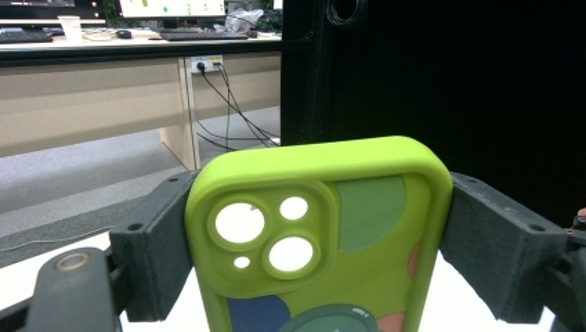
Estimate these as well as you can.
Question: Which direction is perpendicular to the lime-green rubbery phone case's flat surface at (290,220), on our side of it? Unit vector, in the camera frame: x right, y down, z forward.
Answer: [0.13, 0.33, -0.94]

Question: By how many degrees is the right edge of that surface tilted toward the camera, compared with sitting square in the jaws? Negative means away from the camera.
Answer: -7

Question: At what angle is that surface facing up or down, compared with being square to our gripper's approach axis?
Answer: 2 deg down

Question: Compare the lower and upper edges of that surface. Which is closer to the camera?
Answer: upper

